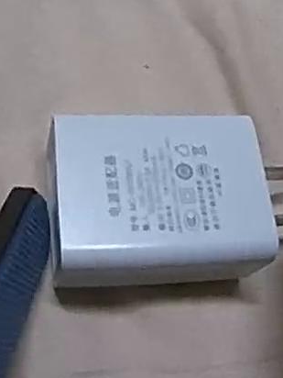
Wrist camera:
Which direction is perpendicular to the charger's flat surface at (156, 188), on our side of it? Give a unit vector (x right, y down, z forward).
x=0.16, y=-0.34, z=-0.93
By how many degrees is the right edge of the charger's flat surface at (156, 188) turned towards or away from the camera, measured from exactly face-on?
Away from the camera by 11°.
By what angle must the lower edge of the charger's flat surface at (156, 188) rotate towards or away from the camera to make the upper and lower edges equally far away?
Turn it away from the camera by 20°.
